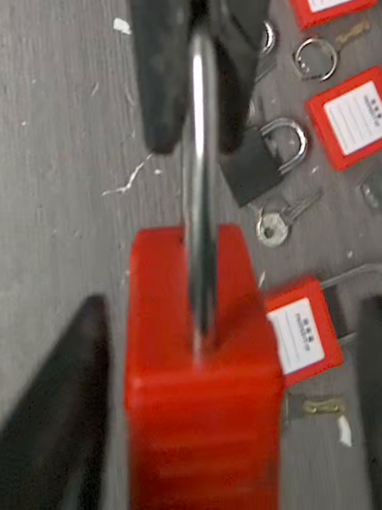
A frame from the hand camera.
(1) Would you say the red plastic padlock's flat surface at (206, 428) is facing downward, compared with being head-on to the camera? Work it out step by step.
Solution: Normal (right, down, forward): [0.07, 0.55, -0.83]
Result: Yep.
